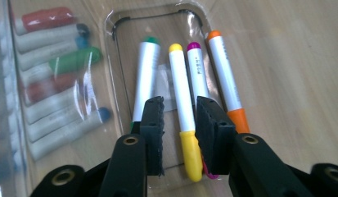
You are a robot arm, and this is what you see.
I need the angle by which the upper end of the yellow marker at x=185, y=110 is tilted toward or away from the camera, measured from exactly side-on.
Away by 6°

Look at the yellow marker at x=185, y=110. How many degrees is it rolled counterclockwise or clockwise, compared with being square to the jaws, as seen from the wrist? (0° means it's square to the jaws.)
Counterclockwise by 9°

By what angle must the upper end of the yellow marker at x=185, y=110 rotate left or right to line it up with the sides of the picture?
Turn it right by 9°

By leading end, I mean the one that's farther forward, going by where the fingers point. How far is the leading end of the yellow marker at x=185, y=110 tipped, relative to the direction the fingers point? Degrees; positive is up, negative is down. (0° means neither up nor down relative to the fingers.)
62

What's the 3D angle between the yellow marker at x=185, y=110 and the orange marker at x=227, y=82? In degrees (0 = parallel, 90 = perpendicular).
4°

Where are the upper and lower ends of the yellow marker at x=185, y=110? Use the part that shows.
x=174, y=43 and x=196, y=181

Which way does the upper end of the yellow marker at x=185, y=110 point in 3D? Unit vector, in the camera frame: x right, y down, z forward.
(-0.14, -0.98, 0.17)

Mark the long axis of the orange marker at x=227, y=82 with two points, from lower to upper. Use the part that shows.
x=242, y=133 and x=212, y=30

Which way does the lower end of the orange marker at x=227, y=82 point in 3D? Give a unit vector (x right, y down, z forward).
(0.22, 0.96, -0.16)

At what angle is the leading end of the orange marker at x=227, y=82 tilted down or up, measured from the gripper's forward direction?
Up by 62°

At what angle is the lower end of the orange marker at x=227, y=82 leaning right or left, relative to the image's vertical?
Right by 16°

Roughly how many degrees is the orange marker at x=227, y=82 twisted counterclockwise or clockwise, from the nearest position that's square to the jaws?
Counterclockwise by 14°

